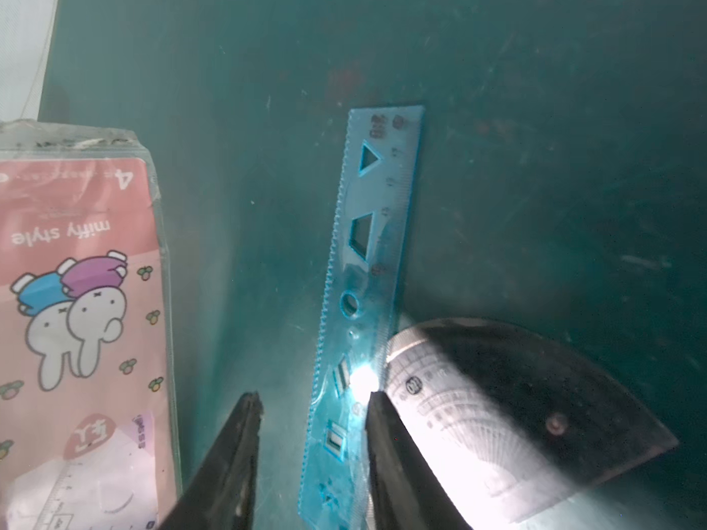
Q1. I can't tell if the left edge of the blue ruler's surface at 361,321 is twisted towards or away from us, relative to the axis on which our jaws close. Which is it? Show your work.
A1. Normal (right, down, forward): (-0.49, 0.04, -0.87)
Line between the fingertips: (0.99, 0.00, 0.15)
Result: Away.

